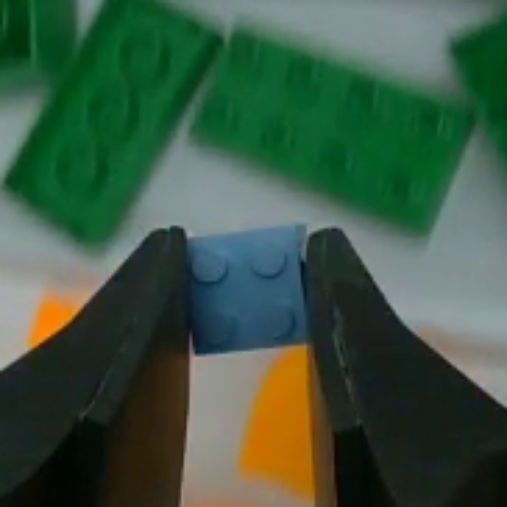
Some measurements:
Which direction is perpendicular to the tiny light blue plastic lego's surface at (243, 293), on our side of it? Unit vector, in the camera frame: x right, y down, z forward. x=-0.05, y=-0.10, z=-0.99
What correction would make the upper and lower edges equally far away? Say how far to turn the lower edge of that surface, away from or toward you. Turn it away from me by 4°
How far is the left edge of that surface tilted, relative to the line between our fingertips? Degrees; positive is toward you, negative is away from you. 0
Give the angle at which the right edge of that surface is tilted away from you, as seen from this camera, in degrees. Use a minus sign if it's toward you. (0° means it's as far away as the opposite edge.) -3
